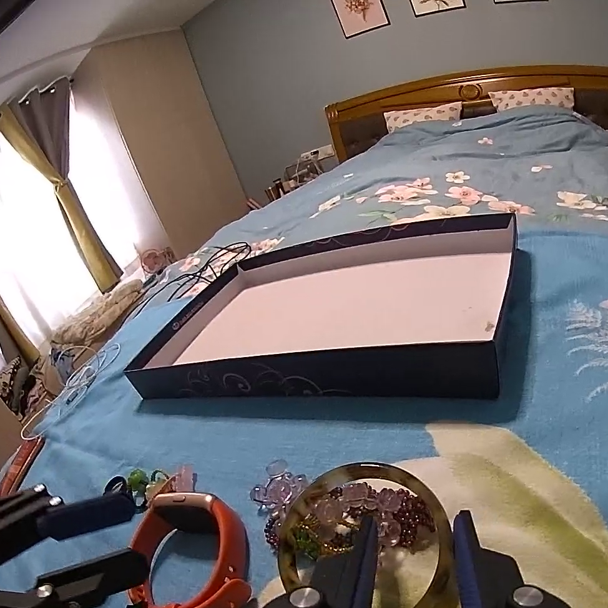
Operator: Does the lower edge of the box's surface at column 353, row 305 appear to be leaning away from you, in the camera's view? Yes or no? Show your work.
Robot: Normal (right, down, forward): [-0.40, -0.83, -0.39]
Result: No.
